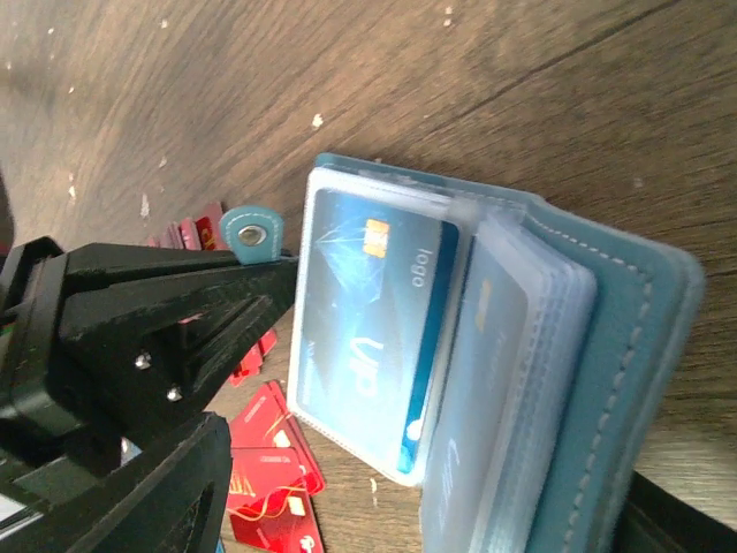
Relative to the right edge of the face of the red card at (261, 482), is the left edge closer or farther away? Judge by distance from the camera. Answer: Farther away
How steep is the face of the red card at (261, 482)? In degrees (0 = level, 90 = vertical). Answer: 0 degrees
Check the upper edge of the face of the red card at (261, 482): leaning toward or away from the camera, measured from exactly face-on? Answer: Toward the camera
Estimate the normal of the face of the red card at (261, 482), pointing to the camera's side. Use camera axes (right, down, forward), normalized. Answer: x=-0.67, y=0.11, z=-0.73
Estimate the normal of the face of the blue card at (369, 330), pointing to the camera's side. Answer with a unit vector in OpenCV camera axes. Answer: x=-0.61, y=0.17, z=-0.77
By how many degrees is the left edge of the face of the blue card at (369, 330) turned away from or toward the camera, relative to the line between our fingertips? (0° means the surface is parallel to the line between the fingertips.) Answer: 37 degrees away from the camera
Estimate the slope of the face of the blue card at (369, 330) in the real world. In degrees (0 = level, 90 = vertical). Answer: 5 degrees
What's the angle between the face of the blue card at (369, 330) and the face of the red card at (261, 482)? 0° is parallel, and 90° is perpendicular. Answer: 5 degrees
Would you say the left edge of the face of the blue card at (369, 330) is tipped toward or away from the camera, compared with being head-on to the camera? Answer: Away from the camera
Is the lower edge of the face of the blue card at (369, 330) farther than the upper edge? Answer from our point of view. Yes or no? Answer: Yes
